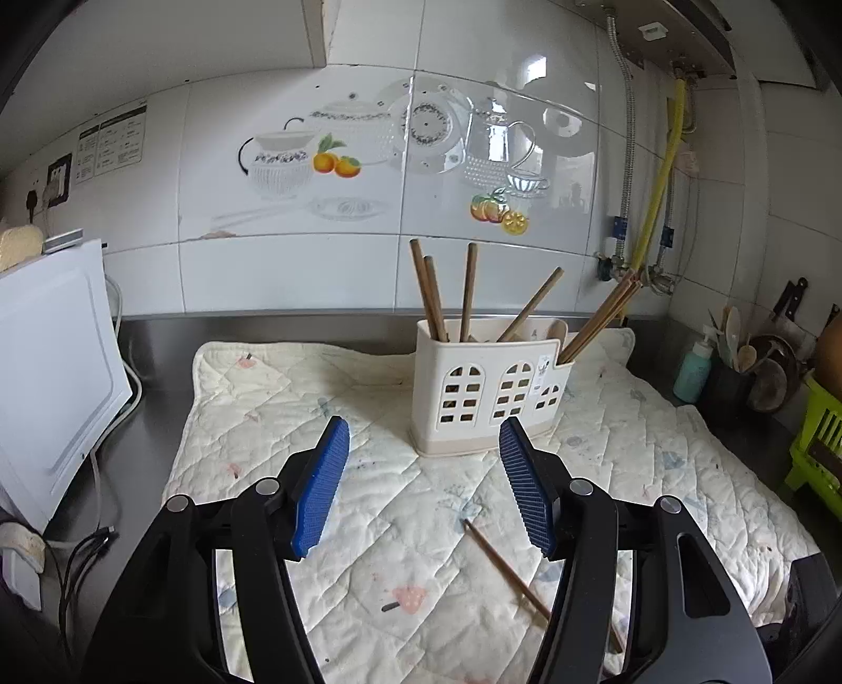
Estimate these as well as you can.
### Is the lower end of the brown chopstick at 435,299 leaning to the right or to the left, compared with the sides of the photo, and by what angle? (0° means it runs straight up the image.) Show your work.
Ends: lower 443,342; upper 427,255
Result: 10° to the right

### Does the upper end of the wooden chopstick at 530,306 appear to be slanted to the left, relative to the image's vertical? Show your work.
Ends: upper 561,268; lower 499,343
Result: no

